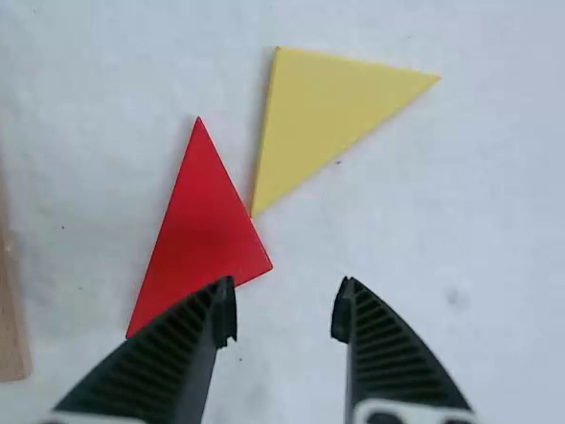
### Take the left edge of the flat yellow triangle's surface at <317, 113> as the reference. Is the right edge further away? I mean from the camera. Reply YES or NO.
YES

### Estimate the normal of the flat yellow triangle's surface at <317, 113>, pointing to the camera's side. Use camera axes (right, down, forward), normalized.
(0.10, 0.04, -0.99)

